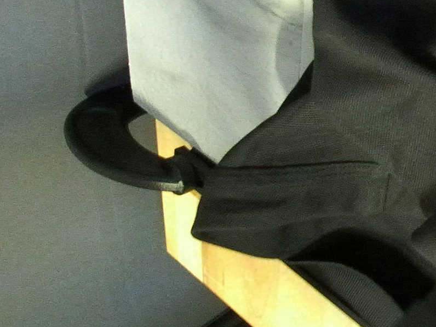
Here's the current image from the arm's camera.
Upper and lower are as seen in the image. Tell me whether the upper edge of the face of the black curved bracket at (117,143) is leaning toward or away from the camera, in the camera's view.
away from the camera
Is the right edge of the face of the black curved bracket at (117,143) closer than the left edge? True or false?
true
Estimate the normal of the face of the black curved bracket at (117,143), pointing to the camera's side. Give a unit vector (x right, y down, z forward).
x=-0.15, y=-0.75, z=-0.65
